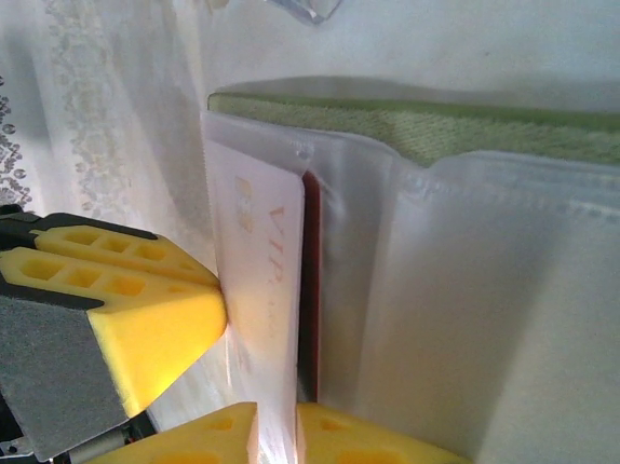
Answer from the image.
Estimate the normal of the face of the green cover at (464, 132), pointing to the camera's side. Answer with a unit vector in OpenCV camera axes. [-0.79, 0.16, -0.59]
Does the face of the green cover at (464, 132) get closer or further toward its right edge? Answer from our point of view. Closer.
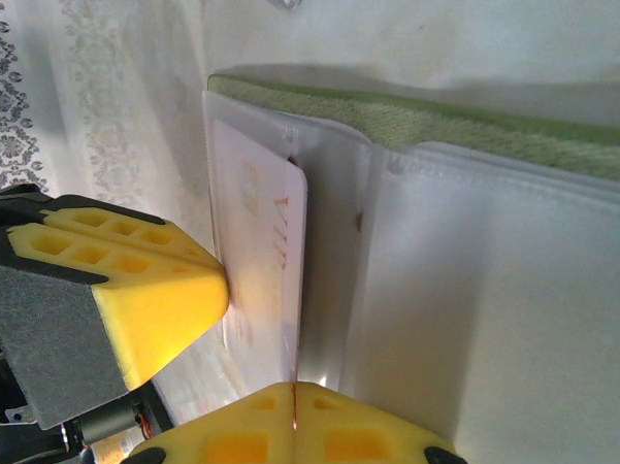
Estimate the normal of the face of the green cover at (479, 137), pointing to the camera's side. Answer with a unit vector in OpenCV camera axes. [-0.80, 0.31, -0.52]
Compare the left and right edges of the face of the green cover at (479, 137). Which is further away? Left.
